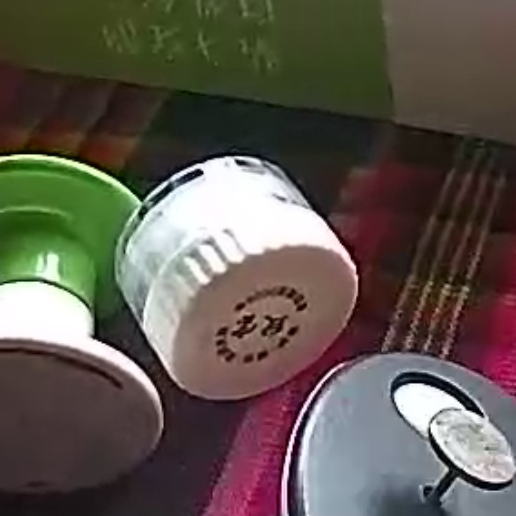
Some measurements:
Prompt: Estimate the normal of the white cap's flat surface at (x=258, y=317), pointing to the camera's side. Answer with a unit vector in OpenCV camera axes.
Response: (0.39, 0.61, -0.68)

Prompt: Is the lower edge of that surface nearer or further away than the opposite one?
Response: further away

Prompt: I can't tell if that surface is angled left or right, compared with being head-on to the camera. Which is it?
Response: right

